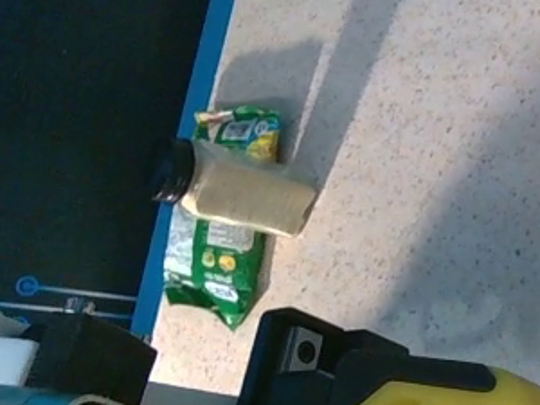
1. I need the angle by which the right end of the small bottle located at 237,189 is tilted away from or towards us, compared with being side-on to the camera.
28 degrees away
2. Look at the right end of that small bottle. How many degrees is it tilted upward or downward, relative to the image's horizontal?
17 degrees down
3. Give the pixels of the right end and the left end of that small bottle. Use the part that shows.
311,212 and 158,164
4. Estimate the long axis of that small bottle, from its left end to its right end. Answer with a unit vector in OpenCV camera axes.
[0.83, 0.26, 0.50]
